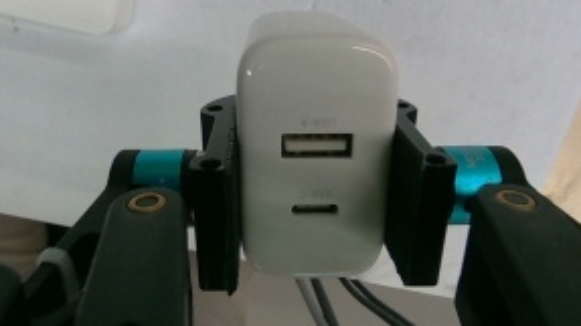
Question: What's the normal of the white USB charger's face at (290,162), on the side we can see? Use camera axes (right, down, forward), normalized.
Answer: [0.08, 0.38, -0.92]

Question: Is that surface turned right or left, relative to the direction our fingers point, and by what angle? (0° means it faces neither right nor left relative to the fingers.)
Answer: right by 1°

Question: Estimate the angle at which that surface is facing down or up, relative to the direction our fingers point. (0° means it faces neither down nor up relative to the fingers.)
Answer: 0°

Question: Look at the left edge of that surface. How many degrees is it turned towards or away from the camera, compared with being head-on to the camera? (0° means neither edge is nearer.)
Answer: towards the camera by 5°

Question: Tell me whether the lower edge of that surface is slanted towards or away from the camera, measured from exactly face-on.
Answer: away from the camera

